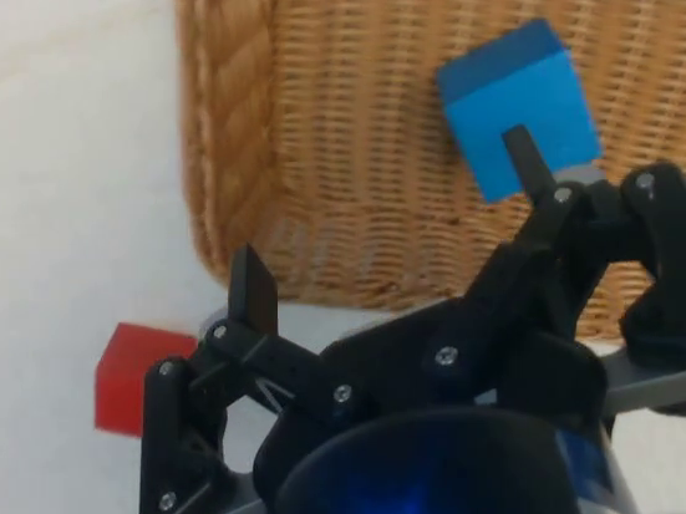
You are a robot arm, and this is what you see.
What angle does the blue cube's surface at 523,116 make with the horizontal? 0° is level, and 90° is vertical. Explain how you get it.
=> Normal (right, down, forward): (-0.08, 0.49, -0.87)
Up: (-0.10, 0.50, -0.86)
Result: 1°.
